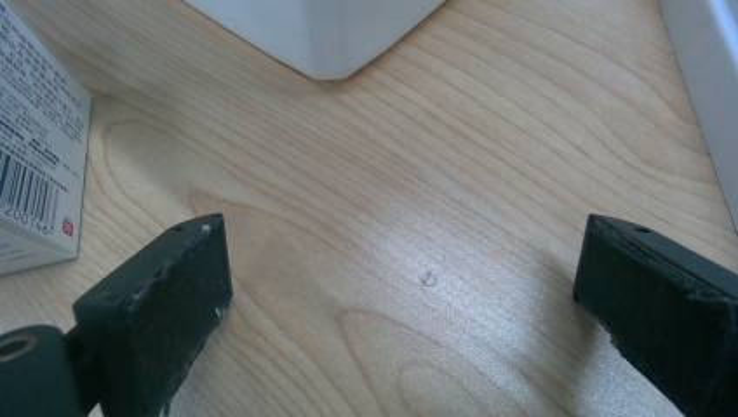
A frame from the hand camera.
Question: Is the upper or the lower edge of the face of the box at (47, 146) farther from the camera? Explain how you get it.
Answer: Normal (right, down, forward): x=0.97, y=-0.19, z=0.16
Result: Upper

